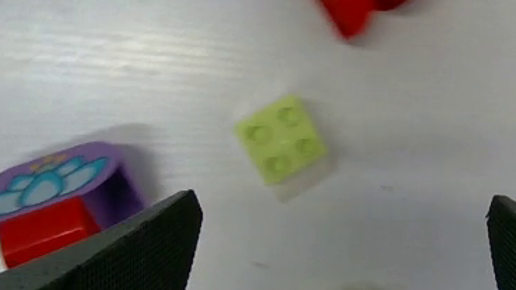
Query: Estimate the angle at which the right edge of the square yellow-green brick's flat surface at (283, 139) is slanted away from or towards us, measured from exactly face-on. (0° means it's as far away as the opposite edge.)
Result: away from us by 4°
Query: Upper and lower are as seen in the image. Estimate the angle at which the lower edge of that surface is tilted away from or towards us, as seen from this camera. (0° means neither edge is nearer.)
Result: away from us by 3°
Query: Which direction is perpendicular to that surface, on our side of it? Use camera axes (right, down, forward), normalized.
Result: [0.02, 0.07, -1.00]
